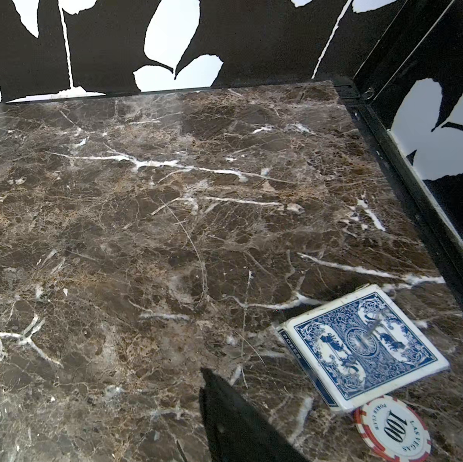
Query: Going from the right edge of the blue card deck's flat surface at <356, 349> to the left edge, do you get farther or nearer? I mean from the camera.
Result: Nearer
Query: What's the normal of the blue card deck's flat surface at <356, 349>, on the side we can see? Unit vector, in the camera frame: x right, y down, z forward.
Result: (0.28, -0.52, -0.81)
